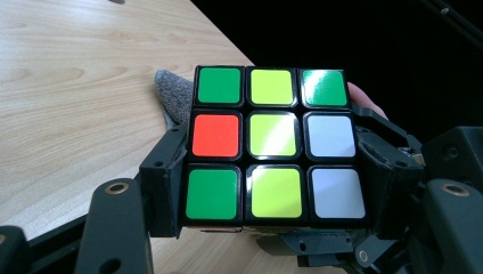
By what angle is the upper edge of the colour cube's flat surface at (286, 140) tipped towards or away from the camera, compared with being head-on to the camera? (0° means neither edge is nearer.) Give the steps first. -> Normal (right, down, forward): [-0.03, -0.36, -0.93]
Result: 20° away
